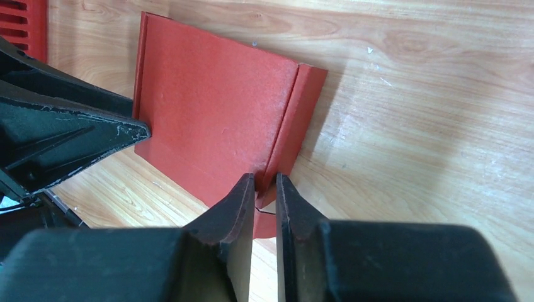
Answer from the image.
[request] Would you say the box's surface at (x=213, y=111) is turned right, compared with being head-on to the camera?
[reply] no
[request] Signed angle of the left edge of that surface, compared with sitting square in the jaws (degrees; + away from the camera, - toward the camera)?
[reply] 33
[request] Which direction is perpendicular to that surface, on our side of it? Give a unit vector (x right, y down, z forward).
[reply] [-0.54, 0.16, -0.82]
